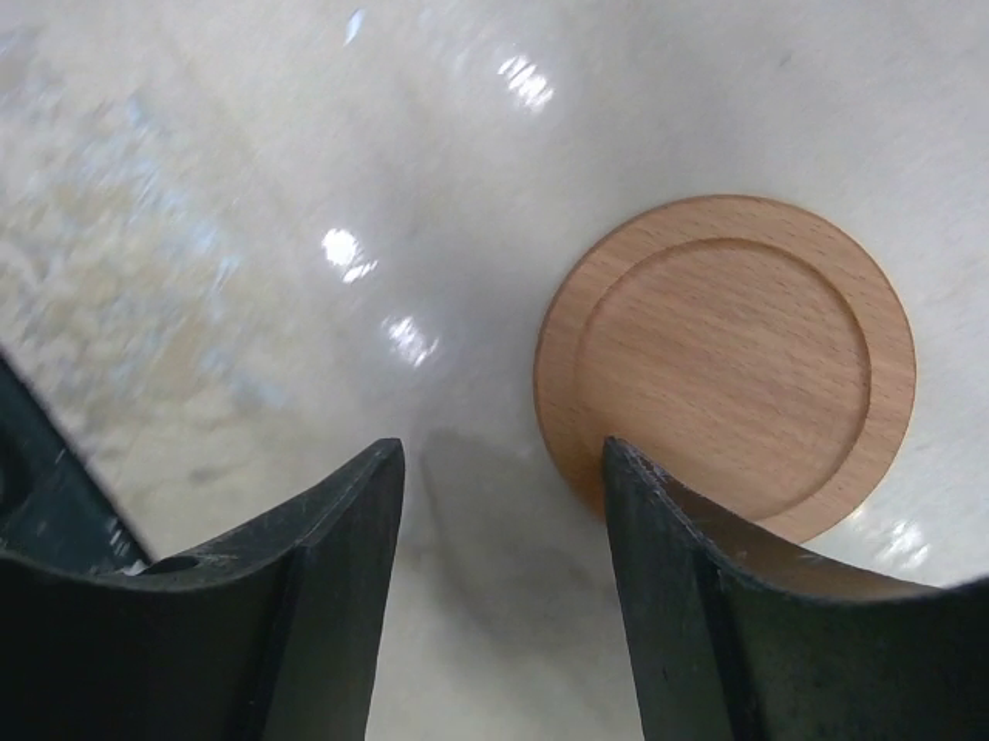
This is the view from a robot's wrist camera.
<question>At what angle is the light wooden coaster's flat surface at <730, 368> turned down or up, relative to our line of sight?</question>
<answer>Down by 4 deg</answer>
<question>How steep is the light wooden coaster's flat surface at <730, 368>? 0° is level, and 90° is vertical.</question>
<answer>3 deg</answer>
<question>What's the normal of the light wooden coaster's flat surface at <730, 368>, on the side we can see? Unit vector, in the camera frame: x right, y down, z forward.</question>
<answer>[-0.21, 0.07, -0.98]</answer>
